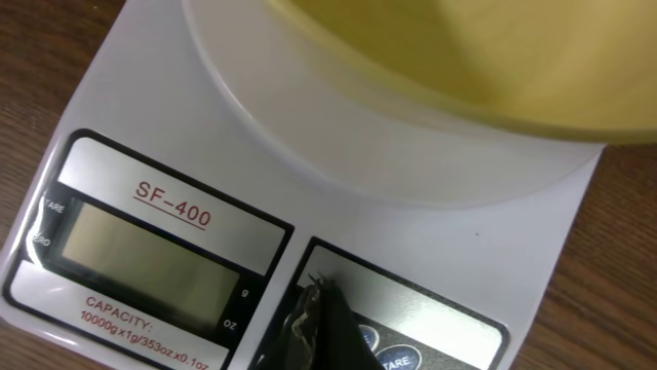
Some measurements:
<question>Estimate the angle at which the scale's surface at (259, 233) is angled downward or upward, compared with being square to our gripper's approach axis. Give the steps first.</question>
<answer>Normal (right, down, forward): x=0.04, y=0.03, z=-1.00
Fingers: x=0.00, y=-0.44, z=0.90
Result: up by 24°</answer>
